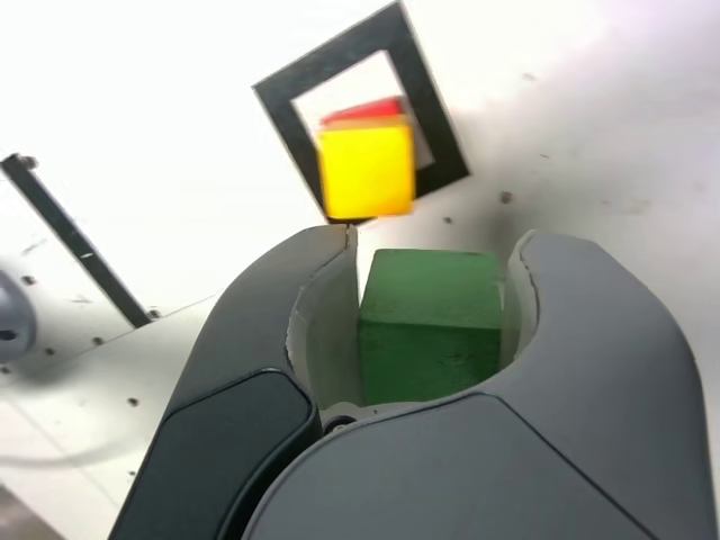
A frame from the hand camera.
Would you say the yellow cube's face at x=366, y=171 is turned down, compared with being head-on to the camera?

yes

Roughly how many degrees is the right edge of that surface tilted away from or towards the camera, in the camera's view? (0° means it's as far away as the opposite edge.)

6° towards

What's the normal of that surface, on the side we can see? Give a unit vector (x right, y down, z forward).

(-0.12, 0.43, -0.90)

